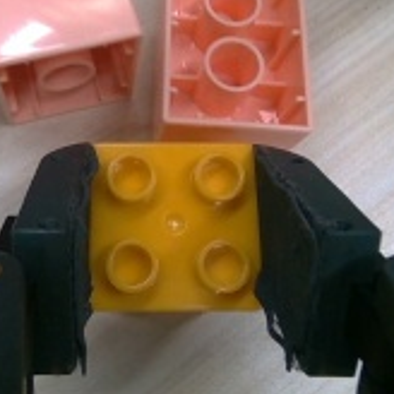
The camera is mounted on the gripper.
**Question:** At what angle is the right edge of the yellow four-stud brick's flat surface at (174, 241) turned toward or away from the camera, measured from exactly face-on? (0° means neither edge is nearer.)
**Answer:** 4° away

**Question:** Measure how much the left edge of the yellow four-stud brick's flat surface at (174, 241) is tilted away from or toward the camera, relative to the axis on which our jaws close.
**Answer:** 1° away

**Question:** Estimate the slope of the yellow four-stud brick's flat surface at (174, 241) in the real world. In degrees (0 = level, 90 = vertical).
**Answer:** 5°

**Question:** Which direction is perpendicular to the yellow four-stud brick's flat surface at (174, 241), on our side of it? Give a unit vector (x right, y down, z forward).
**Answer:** (0.11, -0.18, -0.98)

